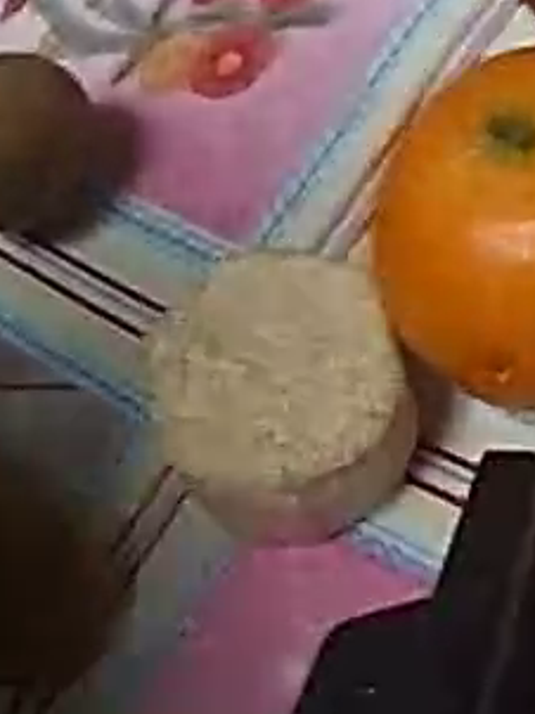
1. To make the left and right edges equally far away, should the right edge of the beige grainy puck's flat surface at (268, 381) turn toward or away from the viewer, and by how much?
turn it 16 degrees away from the viewer
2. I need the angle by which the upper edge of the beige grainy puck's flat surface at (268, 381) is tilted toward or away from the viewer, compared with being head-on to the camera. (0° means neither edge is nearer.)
24 degrees away
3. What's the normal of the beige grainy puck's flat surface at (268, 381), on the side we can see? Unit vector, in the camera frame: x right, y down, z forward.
(-0.25, -0.41, -0.88)
